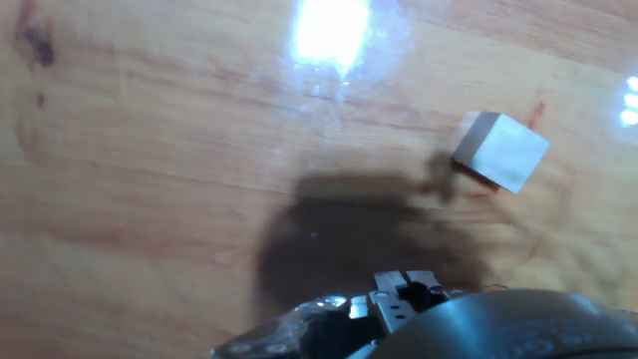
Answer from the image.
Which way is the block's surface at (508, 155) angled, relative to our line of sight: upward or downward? Down.
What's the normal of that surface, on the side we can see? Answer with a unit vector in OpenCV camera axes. x=-0.02, y=0.18, z=-0.98
